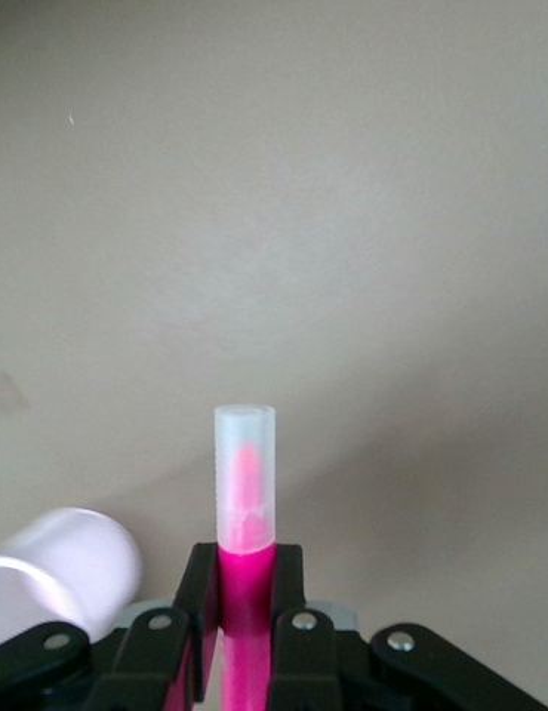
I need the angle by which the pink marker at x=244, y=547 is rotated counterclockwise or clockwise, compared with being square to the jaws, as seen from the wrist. 0 deg.
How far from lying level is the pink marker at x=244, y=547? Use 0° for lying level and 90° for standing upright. 4 deg.
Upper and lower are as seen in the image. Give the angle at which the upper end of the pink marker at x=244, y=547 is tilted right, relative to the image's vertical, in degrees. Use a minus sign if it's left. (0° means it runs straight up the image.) -1
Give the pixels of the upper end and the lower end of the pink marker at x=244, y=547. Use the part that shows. x=242, y=406 and x=247, y=710
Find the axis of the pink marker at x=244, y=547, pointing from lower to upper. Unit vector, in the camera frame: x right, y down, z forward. (-0.01, -1.00, 0.01)
